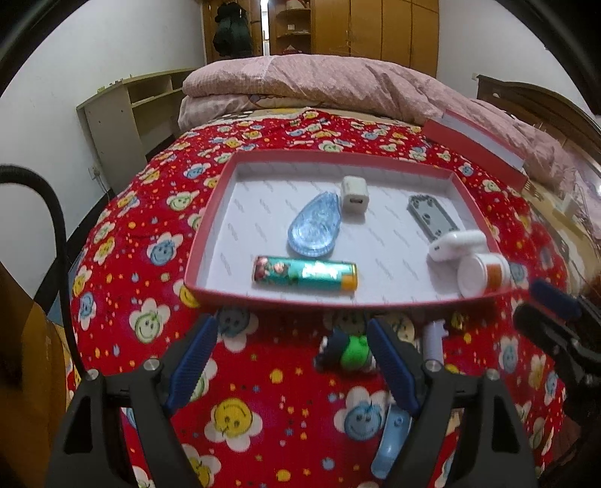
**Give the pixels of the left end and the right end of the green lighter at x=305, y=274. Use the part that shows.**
x=253, y=267 and x=358, y=279

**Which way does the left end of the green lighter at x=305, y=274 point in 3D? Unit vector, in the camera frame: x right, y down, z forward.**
(-0.99, -0.11, 0.03)

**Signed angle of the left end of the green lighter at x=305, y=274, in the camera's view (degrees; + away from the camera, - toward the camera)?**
0

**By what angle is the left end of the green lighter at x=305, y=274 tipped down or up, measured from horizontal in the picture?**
7 degrees up

